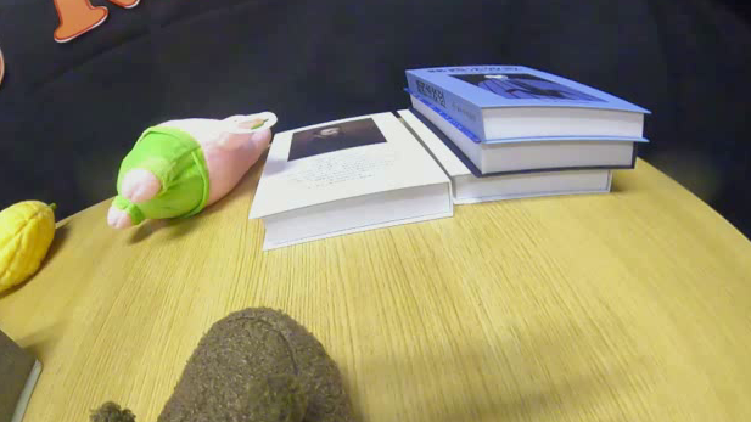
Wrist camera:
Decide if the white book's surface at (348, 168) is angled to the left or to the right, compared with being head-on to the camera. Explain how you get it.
Normal (right, down, forward): (-0.16, -0.84, -0.52)
Result: left
